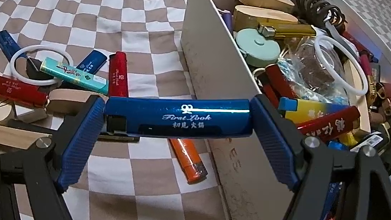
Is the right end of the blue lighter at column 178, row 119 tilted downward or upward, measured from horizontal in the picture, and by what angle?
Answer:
Down by 2 deg.
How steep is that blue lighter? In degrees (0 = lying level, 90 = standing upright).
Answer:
14 deg.
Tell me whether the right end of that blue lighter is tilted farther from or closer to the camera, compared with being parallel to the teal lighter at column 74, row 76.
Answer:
Closer.
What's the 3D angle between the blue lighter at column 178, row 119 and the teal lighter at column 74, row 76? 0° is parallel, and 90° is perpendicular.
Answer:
36 deg.
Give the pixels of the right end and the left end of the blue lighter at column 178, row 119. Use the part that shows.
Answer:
column 252, row 118 and column 104, row 114
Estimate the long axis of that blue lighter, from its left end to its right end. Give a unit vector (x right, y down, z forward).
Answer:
(1.00, 0.02, 0.02)
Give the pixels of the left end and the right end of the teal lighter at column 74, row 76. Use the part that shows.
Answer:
column 41, row 61 and column 108, row 89
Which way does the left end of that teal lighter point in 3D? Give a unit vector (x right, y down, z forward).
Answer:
(-0.80, -0.24, -0.55)
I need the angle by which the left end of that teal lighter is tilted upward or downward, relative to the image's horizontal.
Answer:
Up by 22 deg.
